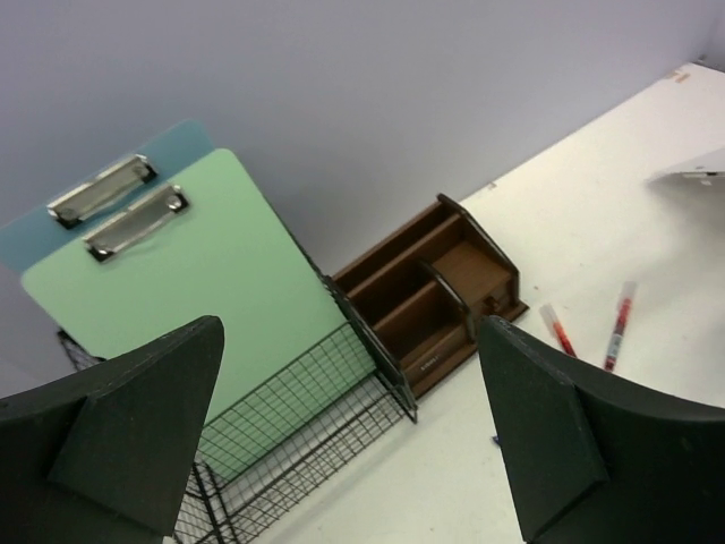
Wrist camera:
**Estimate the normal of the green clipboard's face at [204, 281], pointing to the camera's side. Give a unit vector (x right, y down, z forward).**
(0.38, 0.20, -0.90)

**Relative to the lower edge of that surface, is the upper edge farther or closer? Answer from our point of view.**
Closer.

